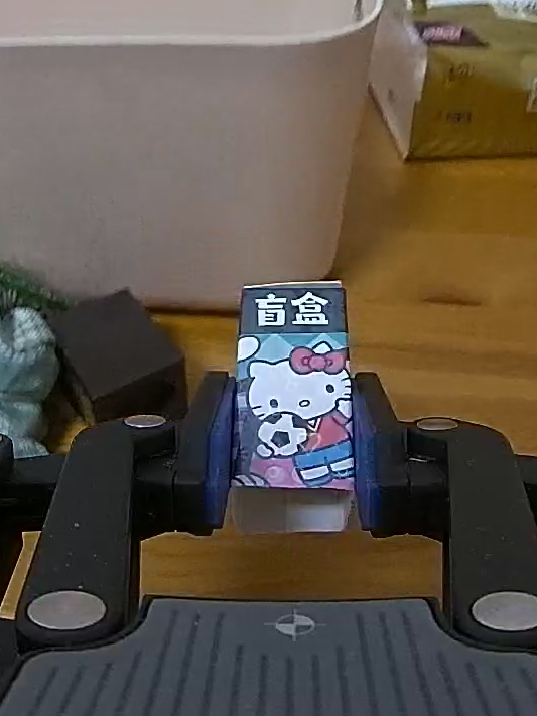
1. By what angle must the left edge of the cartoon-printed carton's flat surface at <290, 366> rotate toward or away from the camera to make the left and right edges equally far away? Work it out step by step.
Normal (right, down, forward): [-0.06, -0.55, -0.84]
Result: Turn it 2 degrees toward the camera
